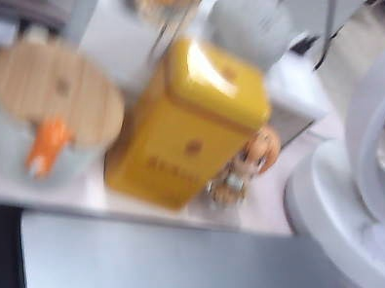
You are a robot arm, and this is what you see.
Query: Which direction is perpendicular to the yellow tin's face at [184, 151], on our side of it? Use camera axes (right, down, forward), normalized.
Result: [0.08, 0.68, -0.73]
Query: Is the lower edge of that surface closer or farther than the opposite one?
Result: Farther.
